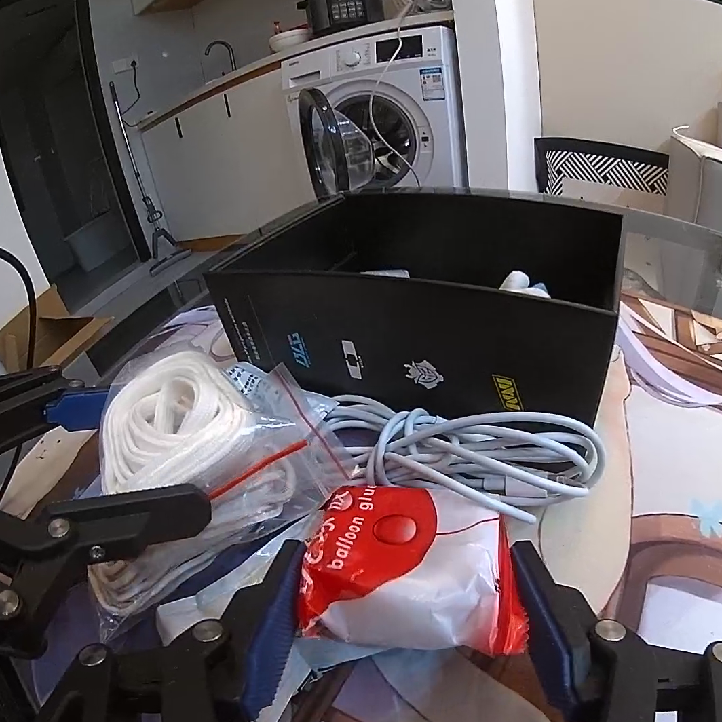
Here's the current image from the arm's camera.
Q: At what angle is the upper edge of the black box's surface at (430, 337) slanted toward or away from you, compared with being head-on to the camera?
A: Toward me by 33 degrees
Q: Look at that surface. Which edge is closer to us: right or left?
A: The right edge
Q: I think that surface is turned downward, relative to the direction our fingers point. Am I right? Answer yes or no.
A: Yes
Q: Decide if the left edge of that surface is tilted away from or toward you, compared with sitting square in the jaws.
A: Away from me
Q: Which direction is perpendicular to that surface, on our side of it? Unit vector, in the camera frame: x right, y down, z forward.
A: x=-0.52, y=0.54, z=-0.66
